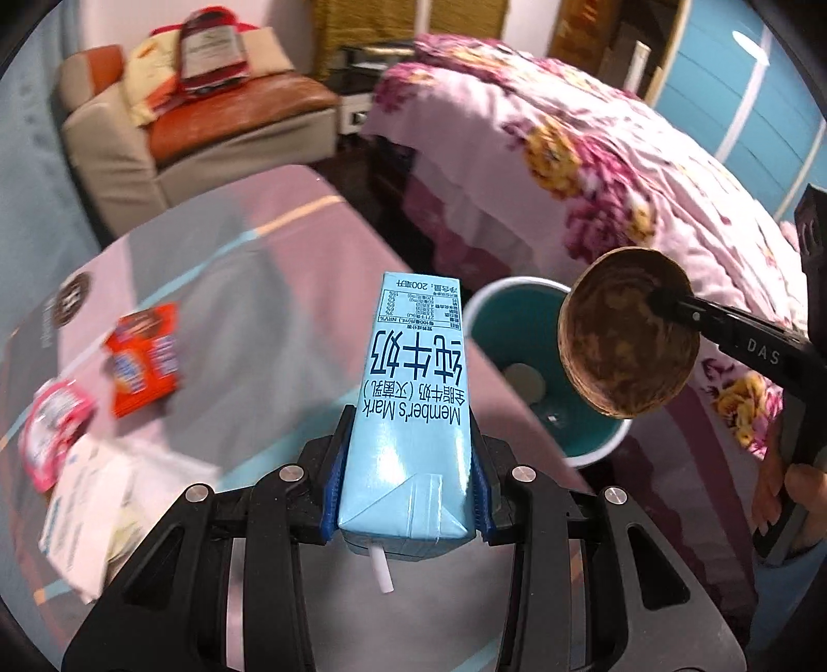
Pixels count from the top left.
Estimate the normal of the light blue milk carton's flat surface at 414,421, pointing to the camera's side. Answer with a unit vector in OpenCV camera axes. (0.11, -0.67, -0.73)
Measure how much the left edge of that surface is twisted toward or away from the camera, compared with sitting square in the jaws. Toward by 4 degrees.
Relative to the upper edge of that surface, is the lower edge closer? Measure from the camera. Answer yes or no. Yes.
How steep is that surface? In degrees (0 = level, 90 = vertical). 12 degrees.
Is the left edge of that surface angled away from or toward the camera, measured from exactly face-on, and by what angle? Toward by 7 degrees.
